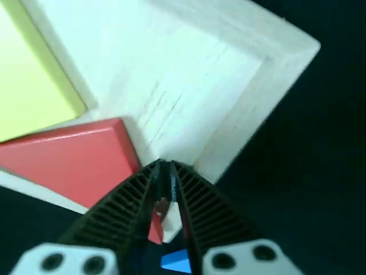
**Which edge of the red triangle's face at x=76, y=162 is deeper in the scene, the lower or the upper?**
lower

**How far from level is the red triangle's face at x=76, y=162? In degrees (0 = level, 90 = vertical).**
2°

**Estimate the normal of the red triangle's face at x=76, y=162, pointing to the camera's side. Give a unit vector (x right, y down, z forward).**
[-0.05, 0.59, -0.81]

